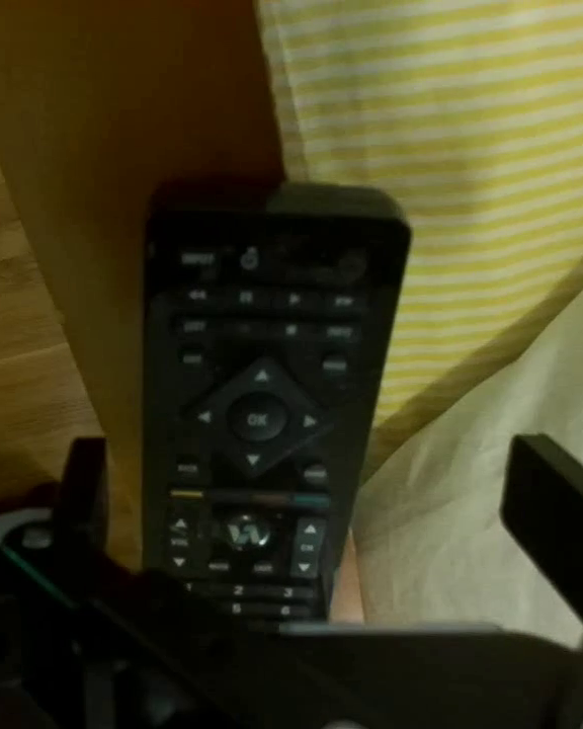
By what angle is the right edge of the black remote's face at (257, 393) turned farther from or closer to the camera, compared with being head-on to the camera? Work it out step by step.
Normal (right, down, forward): x=0.07, y=0.56, z=-0.83
Result: 2 degrees farther.
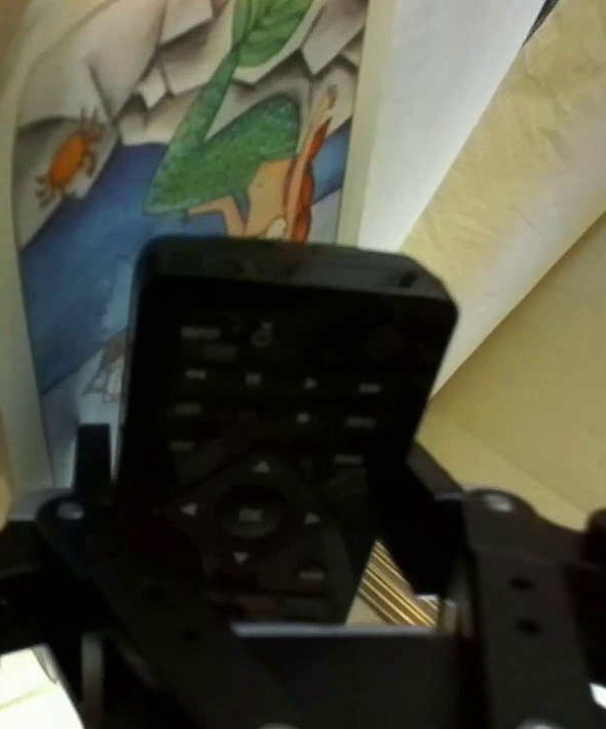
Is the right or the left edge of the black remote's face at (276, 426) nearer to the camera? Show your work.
Normal (right, down, forward): x=0.26, y=0.40, z=-0.88
Result: Left.
